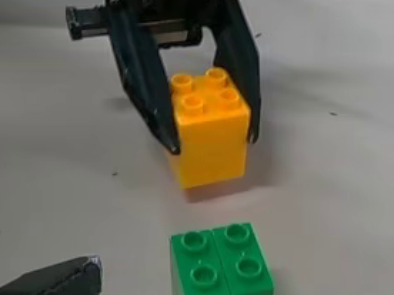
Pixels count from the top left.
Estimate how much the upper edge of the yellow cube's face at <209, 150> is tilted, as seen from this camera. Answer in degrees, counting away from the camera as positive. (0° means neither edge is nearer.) -47
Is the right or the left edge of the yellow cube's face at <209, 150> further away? The right edge
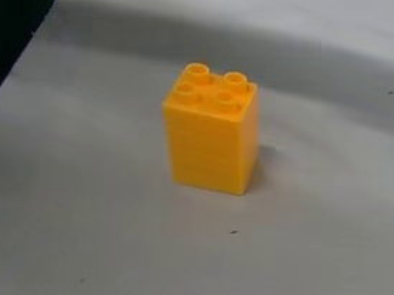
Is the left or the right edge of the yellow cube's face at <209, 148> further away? The left edge
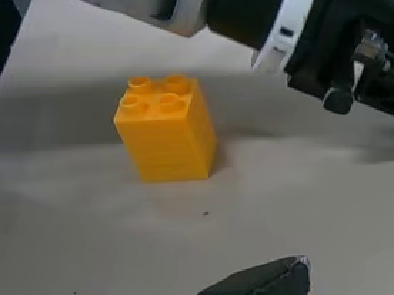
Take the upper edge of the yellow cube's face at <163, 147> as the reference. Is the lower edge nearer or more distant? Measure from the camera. More distant
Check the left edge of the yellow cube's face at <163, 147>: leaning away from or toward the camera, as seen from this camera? Away from the camera
